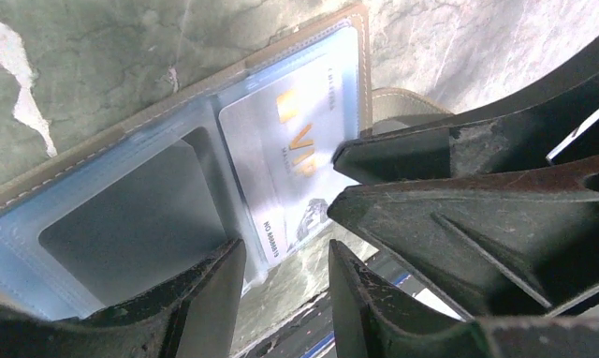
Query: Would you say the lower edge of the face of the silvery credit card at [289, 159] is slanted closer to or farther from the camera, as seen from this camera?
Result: Farther from the camera
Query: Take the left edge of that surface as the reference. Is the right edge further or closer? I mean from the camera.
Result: Further
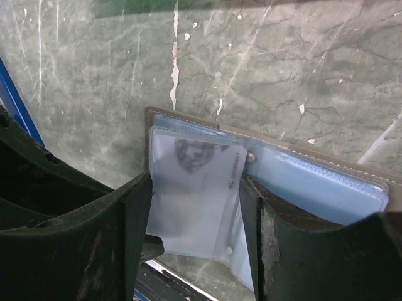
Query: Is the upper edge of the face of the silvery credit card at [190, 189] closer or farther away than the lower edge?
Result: Closer
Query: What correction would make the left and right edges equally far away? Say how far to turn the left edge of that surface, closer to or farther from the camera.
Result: Turn it 9 degrees closer to the camera
